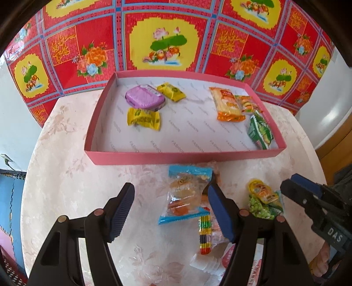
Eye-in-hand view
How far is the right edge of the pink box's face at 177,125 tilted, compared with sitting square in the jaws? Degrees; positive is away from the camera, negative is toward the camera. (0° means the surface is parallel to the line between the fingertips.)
6
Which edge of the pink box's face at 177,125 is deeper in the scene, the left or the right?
The right edge.
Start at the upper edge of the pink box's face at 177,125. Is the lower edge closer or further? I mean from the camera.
Closer.
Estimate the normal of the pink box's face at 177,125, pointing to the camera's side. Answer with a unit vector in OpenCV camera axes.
(0.15, -0.54, -0.83)
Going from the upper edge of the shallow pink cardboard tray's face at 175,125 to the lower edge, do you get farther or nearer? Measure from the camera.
Nearer.
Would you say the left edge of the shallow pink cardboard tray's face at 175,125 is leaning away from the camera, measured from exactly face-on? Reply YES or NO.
NO
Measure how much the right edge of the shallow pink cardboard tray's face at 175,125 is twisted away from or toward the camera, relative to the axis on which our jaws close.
6° away from the camera.
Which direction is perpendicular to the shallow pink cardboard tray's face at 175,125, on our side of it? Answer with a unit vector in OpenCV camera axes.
(0.15, -0.54, -0.83)
